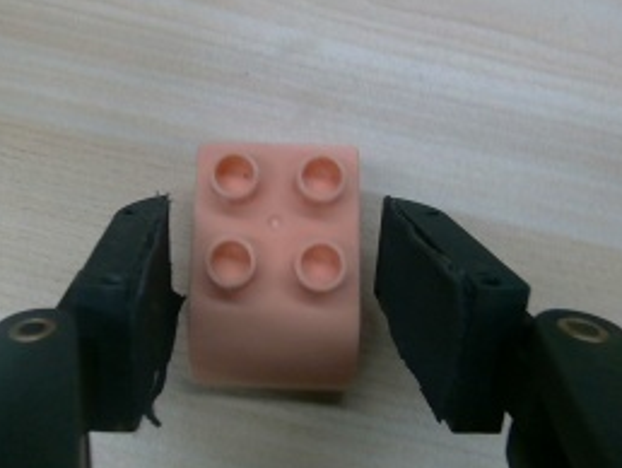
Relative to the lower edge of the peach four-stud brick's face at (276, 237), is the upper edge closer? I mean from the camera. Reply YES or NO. NO
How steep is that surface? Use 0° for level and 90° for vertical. 1 deg
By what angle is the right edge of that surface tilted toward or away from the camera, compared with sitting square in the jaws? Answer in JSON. {"direction": "toward", "degrees": 3}
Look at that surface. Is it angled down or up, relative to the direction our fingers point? Up
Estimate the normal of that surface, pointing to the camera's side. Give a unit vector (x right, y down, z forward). (0.10, -0.15, -0.98)
